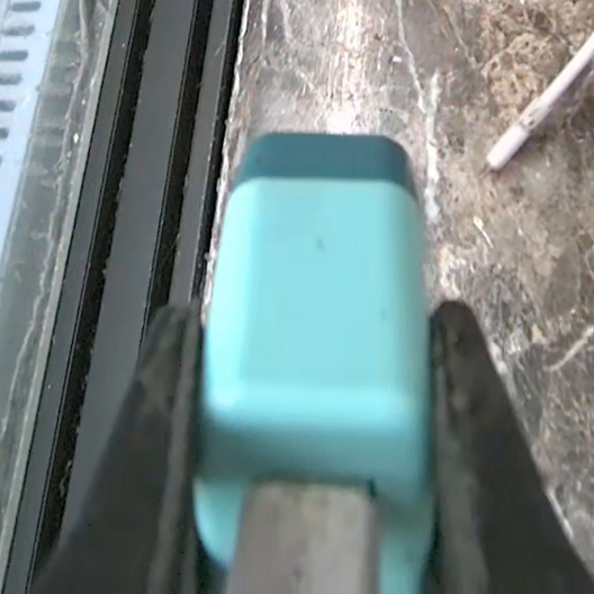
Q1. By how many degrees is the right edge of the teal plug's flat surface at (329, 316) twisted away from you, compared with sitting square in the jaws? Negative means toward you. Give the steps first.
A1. Normal (right, down, forward): x=-0.02, y=-0.45, z=-0.89
Line between the fingertips: x=1.00, y=0.00, z=-0.02
Result: 0

